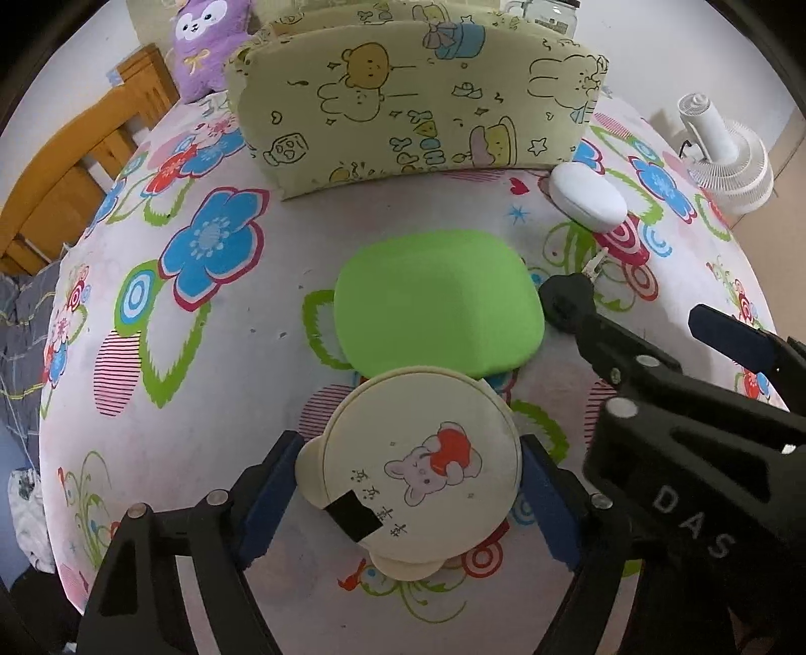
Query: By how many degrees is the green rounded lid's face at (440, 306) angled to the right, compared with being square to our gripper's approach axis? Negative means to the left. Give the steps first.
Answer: Normal (right, down, forward): [-0.01, -0.39, -0.92]
Fingers: [0.00, -0.19, 0.98]
Result: -1
